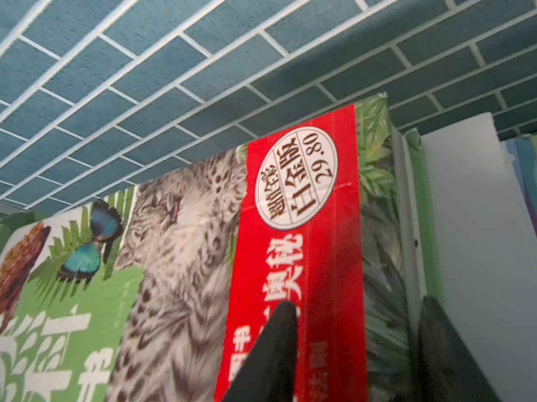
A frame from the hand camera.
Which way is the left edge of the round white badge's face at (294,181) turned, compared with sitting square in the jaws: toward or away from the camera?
away
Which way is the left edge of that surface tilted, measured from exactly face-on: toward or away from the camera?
away
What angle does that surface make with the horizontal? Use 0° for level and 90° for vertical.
1 degree
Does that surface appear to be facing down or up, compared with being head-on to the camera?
up
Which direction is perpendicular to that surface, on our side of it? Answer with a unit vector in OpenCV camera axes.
(-0.69, -0.33, -0.65)
